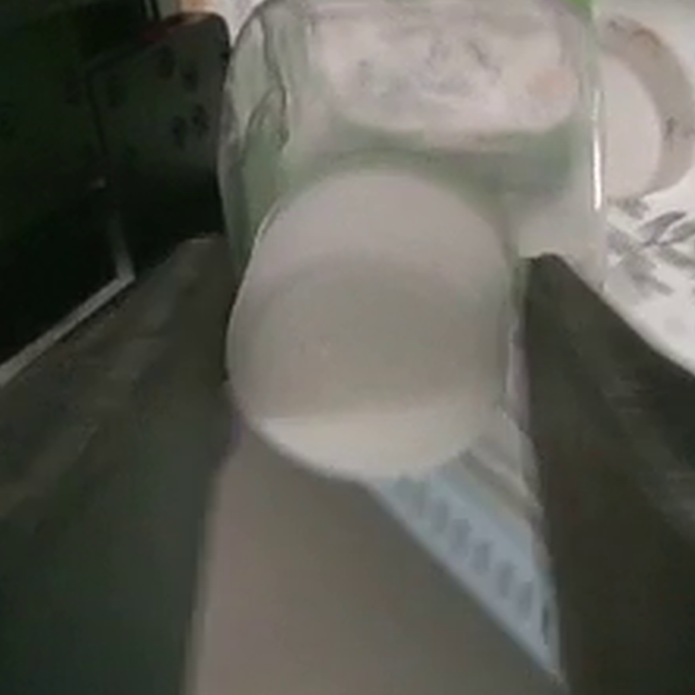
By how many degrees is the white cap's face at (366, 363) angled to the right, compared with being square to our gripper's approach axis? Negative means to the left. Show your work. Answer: Normal (right, down, forward): (0.01, 0.39, -0.92)
Fingers: (0.02, -0.87, 0.49)
Result: 3
